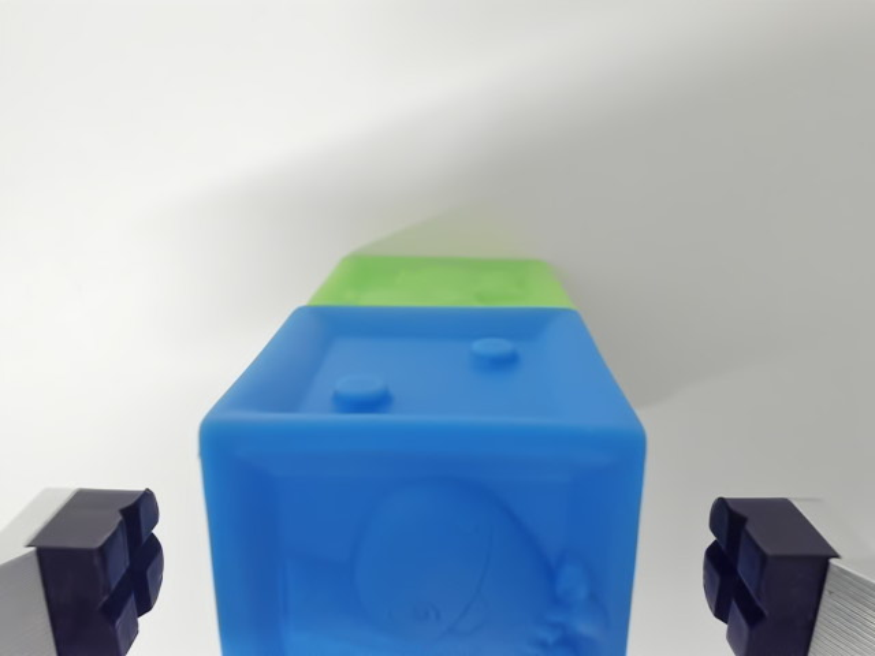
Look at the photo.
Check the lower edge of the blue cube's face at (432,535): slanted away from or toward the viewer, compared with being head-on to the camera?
away
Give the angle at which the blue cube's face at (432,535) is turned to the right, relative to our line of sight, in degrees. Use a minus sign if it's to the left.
-2
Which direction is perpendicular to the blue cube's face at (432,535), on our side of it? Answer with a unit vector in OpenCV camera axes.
(-0.02, 0.27, -0.96)
